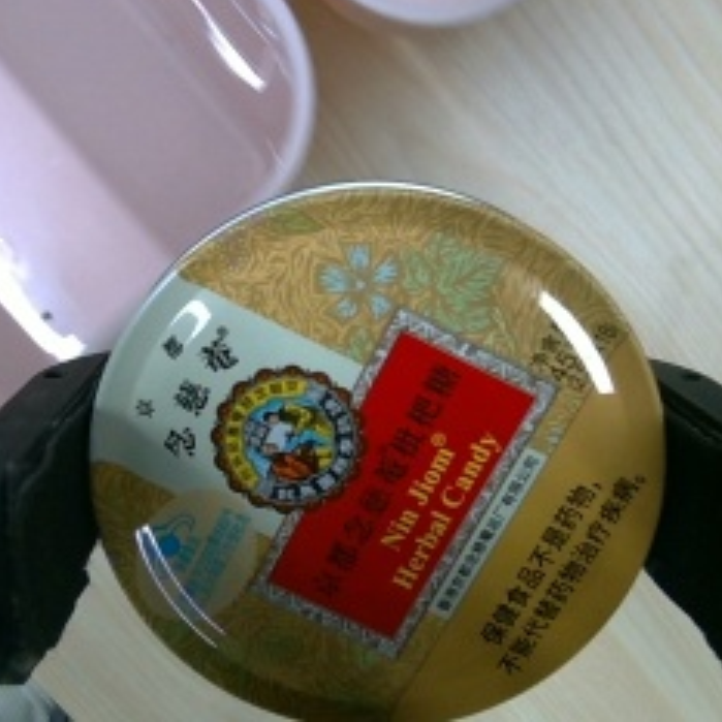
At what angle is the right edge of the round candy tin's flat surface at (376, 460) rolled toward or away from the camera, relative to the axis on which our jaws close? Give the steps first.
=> Normal (right, down, forward): [0.06, 0.21, -0.98]
Line between the fingertips: [1.00, 0.00, 0.10]
Result: toward by 2°
